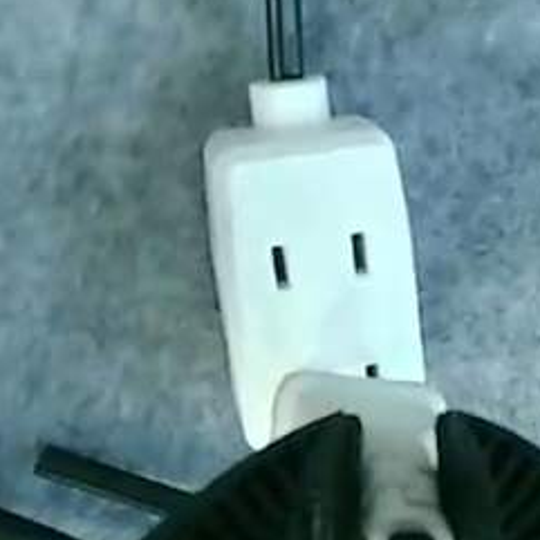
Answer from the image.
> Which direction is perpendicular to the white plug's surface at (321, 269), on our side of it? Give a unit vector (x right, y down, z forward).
x=0.04, y=0.30, z=-0.95
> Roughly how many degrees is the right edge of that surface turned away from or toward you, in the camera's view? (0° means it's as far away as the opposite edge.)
away from me by 5 deg
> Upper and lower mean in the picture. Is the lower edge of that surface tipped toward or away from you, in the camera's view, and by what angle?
away from me by 17 deg
